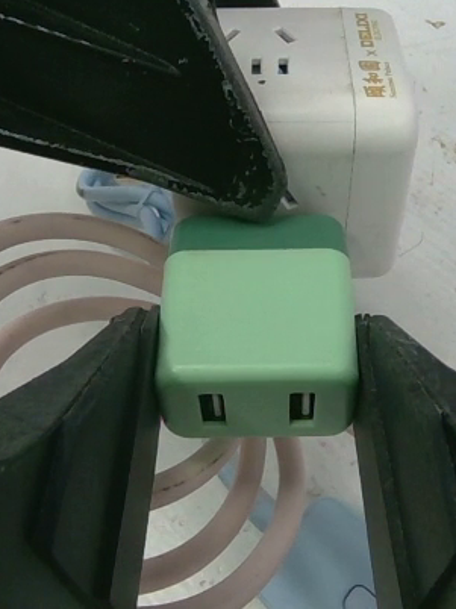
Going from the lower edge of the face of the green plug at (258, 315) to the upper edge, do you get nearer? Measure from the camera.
No
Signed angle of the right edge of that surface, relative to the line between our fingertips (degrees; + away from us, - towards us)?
-1
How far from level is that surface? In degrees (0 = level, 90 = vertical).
11 degrees
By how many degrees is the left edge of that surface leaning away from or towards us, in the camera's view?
2 degrees away
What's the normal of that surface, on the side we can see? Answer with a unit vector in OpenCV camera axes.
[-0.06, -0.52, -0.85]
